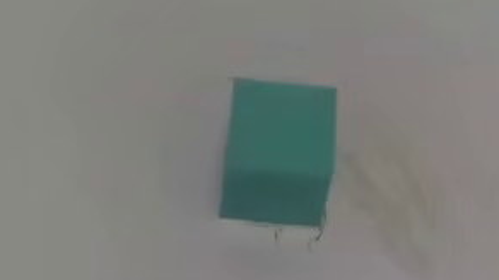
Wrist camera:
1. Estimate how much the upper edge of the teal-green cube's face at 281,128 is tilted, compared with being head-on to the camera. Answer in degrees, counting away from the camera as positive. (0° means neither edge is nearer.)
30
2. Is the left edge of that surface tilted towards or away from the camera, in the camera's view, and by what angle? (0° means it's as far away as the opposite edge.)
Towards the camera by 4°
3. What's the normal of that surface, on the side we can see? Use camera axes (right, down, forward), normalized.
(0.04, -0.49, -0.87)
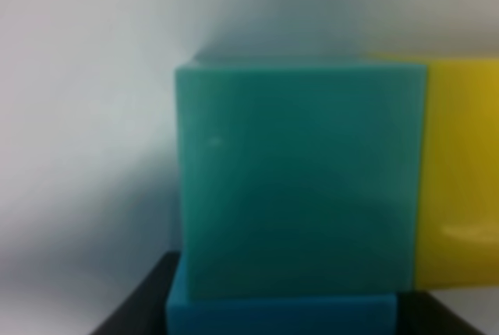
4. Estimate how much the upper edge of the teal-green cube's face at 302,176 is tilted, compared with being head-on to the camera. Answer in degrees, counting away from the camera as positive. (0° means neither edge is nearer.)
-18
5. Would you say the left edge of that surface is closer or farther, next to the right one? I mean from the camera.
Closer
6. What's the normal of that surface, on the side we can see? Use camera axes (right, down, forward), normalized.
(0.09, 0.29, -0.95)
